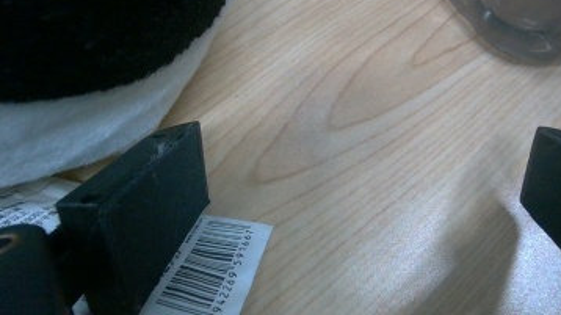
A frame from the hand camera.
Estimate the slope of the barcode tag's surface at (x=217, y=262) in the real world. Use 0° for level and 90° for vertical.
3 degrees
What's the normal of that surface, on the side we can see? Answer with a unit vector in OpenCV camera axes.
[-0.03, -0.39, -0.92]
